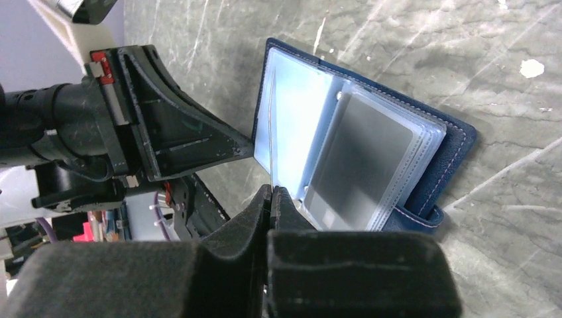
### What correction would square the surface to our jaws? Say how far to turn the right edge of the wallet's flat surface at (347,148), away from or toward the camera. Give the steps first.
Normal (right, down, forward): [-0.79, 0.11, -0.60]
Line between the fingertips: [1.00, 0.00, -0.02]
Result: Turn it away from the camera by 51°

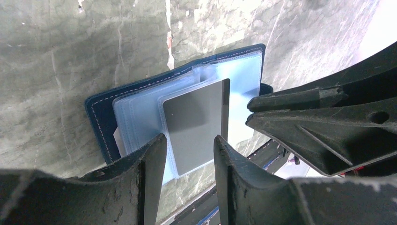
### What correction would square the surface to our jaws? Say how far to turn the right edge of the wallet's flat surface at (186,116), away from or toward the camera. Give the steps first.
Normal (right, down, forward): [0.59, 0.39, -0.71]
Line between the fingertips: [1.00, 0.01, 0.00]
Result: Turn it toward the camera by 36°

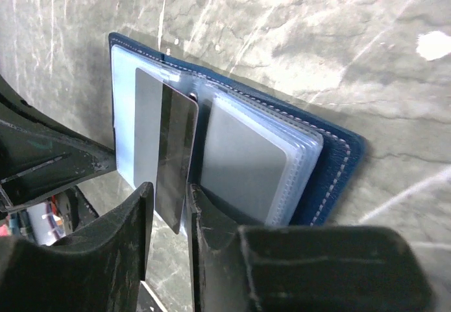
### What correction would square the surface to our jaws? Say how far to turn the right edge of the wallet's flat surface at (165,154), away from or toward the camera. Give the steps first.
Normal (right, down, forward): [-0.66, 0.27, -0.70]
Line between the fingertips: [0.99, 0.00, 0.15]
Result: Turn it away from the camera by 49°

